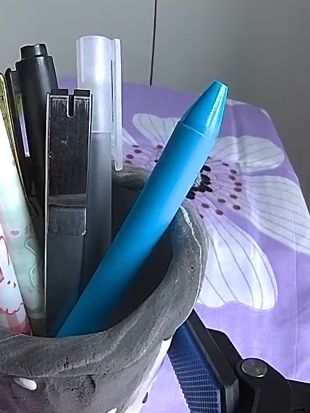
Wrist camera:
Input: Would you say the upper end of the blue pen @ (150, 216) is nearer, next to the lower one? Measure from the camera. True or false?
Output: true
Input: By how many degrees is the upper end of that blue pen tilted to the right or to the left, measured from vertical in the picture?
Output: 30 deg to the right
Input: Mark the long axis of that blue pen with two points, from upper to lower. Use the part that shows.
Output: (220, 82) and (70, 344)
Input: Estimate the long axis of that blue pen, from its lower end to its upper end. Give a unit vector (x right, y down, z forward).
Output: [0.49, -0.85, -0.17]
